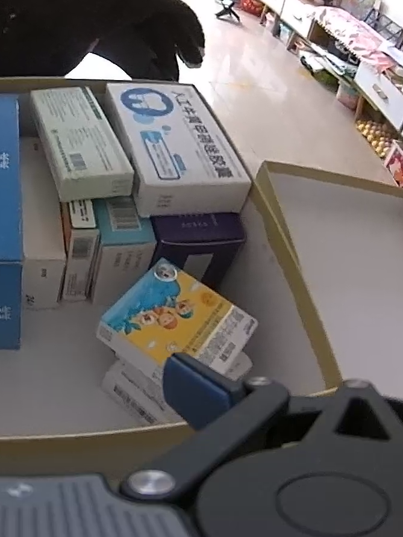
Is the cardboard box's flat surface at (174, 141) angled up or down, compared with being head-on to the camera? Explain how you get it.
Normal (right, down, forward): x=0.29, y=-0.60, z=-0.75
Result: up
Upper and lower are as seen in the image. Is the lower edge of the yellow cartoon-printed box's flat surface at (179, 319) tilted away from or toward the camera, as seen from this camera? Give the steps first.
Normal (right, down, forward): x=0.28, y=-0.64, z=-0.72
Result: toward
